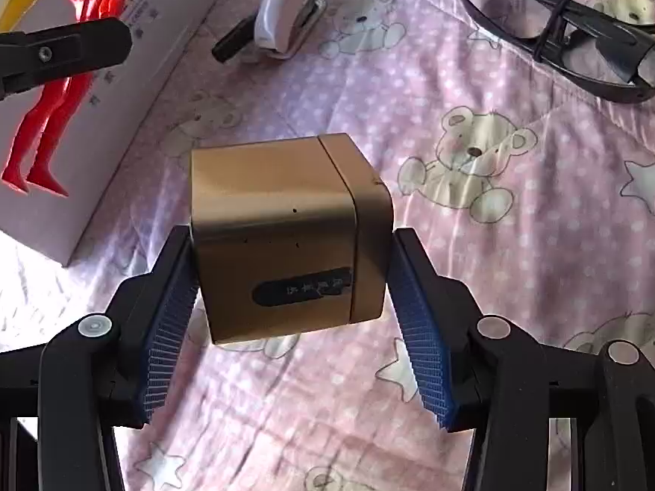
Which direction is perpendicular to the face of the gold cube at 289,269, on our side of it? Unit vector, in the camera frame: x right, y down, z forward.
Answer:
[0.21, 0.56, -0.80]
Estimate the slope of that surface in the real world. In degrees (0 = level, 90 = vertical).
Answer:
64°.
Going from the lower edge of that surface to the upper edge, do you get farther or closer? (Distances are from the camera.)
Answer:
Closer.
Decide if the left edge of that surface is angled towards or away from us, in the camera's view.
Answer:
Towards.
